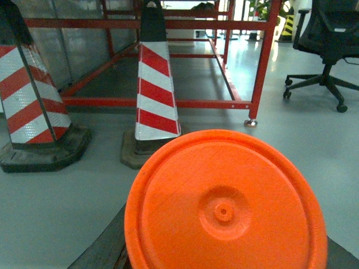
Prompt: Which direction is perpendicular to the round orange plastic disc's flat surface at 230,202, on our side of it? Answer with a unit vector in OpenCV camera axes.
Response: x=-0.06, y=-0.09, z=-0.99

